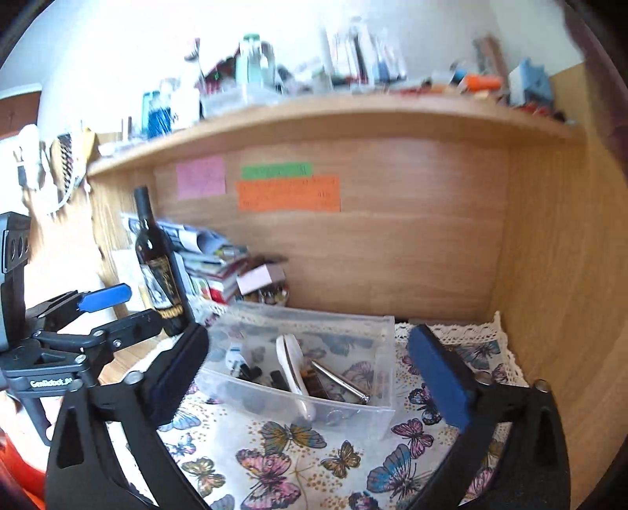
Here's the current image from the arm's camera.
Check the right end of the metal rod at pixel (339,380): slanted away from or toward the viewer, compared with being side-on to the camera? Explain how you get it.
Ends: right (370,400); left (310,360)
Axis, left to right (right, down, forward): x=0.77, y=0.37, z=-0.52
Result: Toward.
